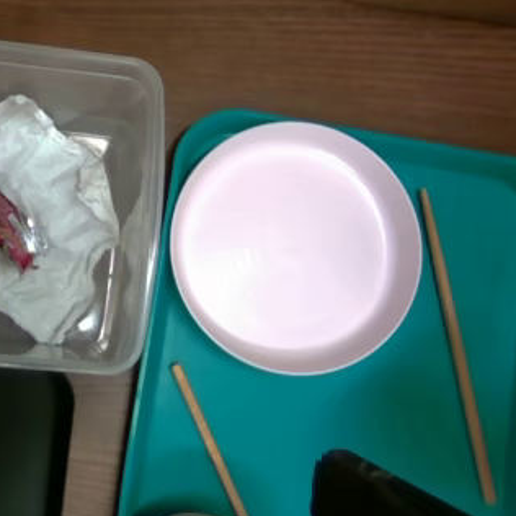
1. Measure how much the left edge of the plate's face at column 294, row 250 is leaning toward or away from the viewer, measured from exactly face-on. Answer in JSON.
{"direction": "toward", "degrees": 25}
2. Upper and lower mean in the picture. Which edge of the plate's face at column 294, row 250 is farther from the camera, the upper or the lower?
Upper
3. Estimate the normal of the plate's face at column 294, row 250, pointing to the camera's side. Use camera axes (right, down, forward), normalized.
(0.37, -0.13, -0.92)
